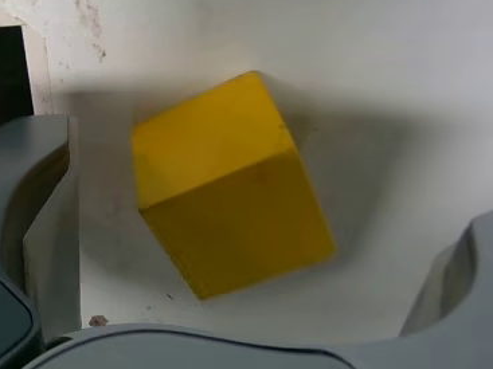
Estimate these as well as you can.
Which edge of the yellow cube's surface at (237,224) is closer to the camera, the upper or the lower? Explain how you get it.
Normal (right, down, forward): x=0.25, y=0.57, z=-0.78
Result: The upper edge.

